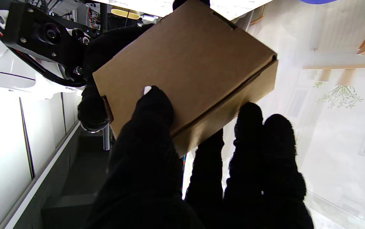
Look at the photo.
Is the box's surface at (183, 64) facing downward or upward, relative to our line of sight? upward
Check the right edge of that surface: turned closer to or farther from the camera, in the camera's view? closer to the camera
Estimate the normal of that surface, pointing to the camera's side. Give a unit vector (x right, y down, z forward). x=-0.39, y=-0.43, z=-0.81
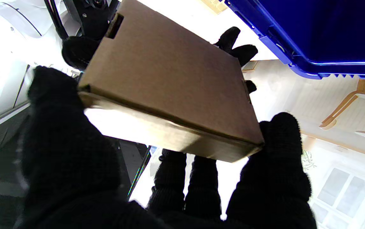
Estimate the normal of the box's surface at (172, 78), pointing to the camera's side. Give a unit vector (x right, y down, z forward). x=0.40, y=-0.58, z=-0.71
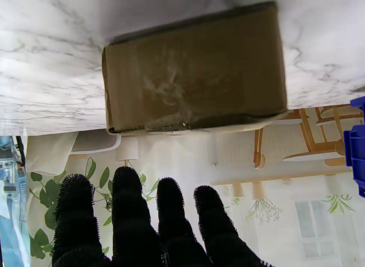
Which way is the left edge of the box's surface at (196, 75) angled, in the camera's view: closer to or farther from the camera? farther from the camera
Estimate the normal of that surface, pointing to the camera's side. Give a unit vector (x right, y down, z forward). x=-0.27, y=0.09, z=-0.96
